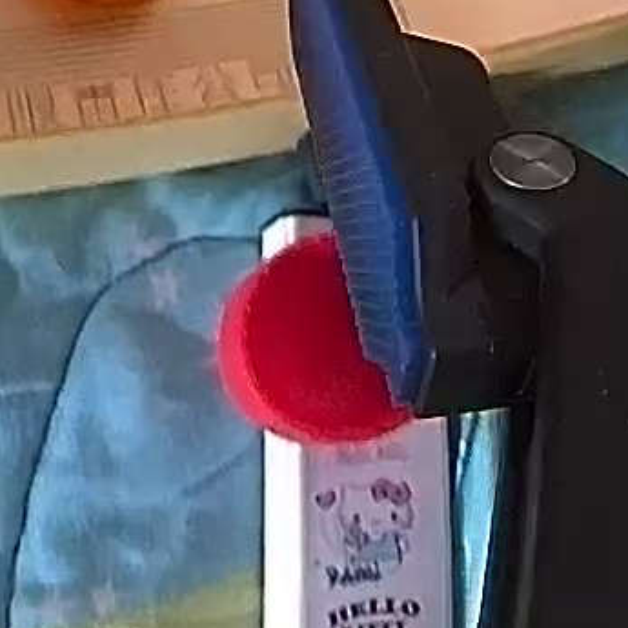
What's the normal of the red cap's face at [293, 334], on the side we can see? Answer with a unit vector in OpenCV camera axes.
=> x=0.50, y=-0.12, z=-0.86
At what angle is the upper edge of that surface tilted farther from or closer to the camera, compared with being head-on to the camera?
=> farther by 6 degrees
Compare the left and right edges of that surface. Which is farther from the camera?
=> right
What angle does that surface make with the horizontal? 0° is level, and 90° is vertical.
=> 9 degrees
